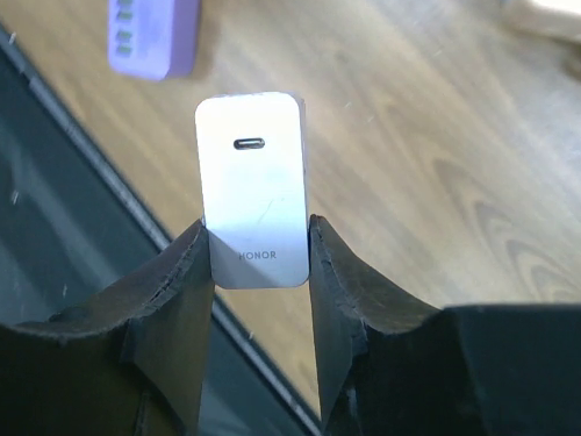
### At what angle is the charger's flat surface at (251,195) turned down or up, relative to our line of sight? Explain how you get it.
Normal (right, down, forward): [-0.03, 0.28, -0.96]
Result: Down by 14°.

